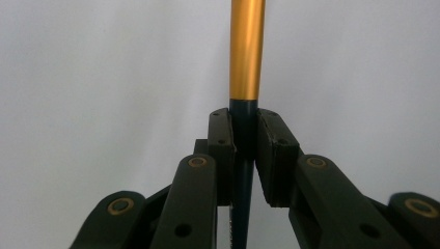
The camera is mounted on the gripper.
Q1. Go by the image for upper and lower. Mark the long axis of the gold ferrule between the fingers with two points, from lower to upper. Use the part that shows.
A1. (x=243, y=99) and (x=250, y=0)

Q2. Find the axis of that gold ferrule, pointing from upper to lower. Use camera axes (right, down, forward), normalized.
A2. (-0.03, 0.94, 0.33)

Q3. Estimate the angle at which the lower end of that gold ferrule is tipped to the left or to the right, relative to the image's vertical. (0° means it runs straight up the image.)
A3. 4 deg left

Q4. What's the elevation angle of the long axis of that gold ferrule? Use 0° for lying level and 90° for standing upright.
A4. 13 deg

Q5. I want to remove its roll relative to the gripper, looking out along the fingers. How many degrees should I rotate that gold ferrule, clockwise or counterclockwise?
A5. turn it 2 deg CCW

